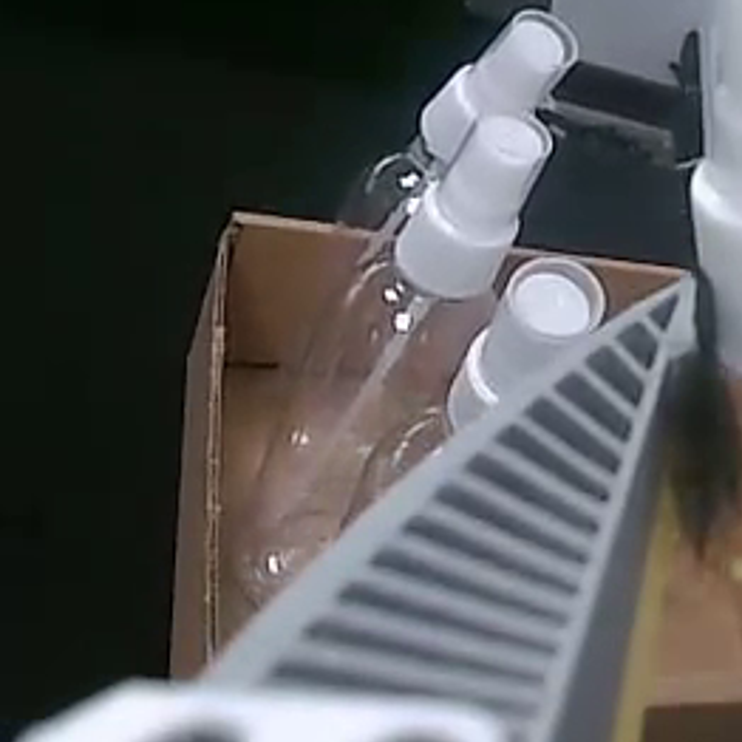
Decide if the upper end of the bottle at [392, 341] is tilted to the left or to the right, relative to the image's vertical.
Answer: To the right
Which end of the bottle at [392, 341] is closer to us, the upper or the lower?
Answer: The upper end
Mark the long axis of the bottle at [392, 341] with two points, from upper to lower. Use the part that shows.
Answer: [527, 118] and [238, 597]
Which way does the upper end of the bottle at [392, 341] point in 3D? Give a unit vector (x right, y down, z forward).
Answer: [0.33, -0.61, -0.72]
